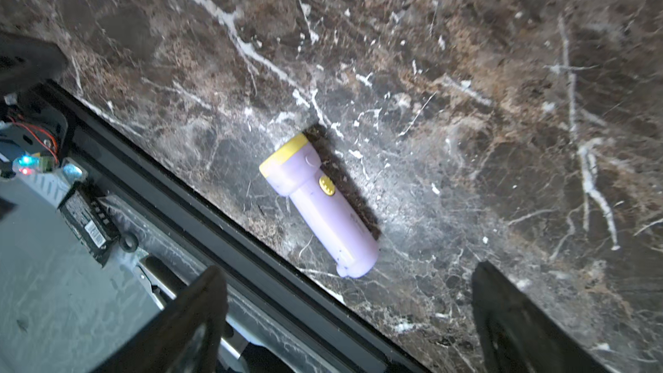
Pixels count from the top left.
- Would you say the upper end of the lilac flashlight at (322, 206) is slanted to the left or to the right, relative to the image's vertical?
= left
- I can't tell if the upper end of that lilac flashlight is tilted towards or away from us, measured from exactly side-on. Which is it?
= towards
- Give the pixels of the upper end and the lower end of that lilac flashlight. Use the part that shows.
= (280, 147) and (368, 270)
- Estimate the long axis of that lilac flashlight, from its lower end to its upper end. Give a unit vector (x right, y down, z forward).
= x=-0.60, y=-0.77, z=-0.22
